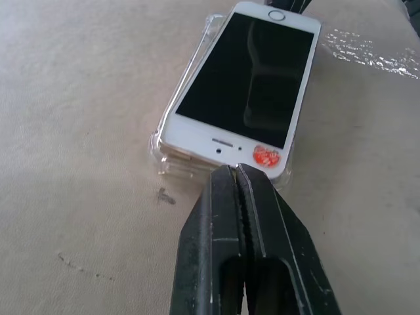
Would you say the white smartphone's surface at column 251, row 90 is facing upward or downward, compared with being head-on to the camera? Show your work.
Normal (right, down, forward): [0.08, -0.45, -0.89]
Result: Up.
